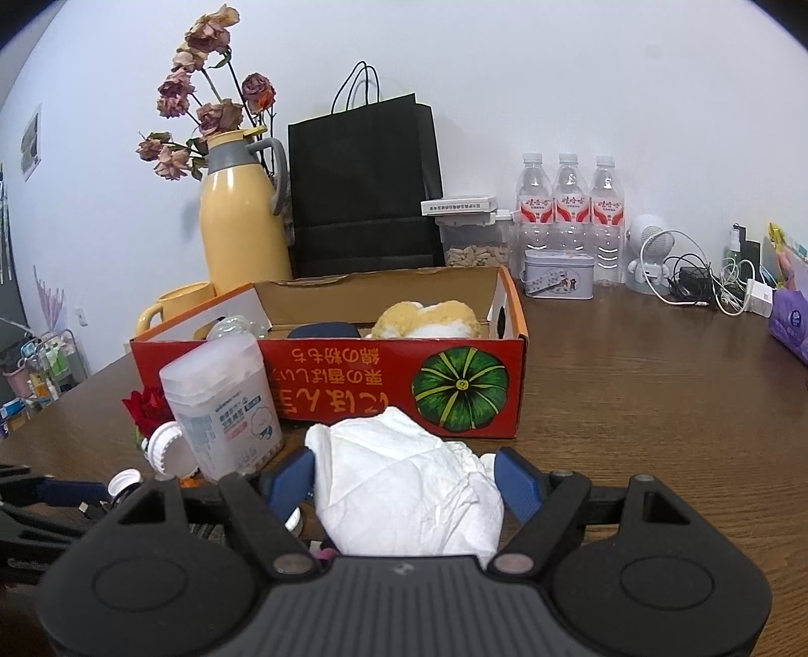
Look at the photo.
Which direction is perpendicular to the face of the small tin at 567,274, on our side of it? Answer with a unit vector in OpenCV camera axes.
x=-0.25, y=0.31, z=-0.92
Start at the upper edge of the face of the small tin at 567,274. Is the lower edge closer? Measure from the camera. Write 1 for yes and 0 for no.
0
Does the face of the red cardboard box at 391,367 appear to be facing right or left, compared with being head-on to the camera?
Left
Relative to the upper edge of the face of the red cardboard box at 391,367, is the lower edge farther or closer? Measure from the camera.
Farther
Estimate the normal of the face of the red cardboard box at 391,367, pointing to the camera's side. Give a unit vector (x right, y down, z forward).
x=-0.18, y=0.37, z=-0.91
